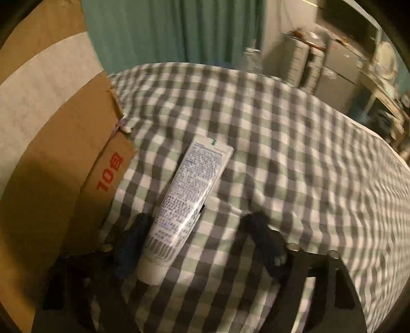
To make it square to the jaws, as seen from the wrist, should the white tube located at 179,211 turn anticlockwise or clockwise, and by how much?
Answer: turn it 29 deg anticlockwise
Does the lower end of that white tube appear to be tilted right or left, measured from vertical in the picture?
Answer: left
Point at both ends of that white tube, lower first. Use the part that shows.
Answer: 144,282 and 214,138
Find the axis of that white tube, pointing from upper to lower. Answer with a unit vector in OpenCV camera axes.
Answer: x=-0.39, y=0.83, z=-0.41
